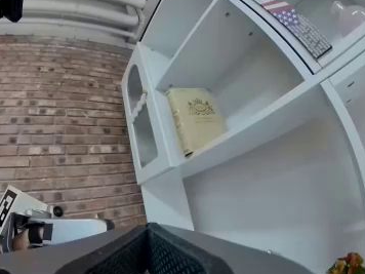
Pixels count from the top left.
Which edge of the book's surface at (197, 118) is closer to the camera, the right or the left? Left.
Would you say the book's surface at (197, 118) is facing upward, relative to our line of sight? Yes.
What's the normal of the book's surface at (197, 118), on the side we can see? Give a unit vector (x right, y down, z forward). [0.33, -0.43, -0.84]
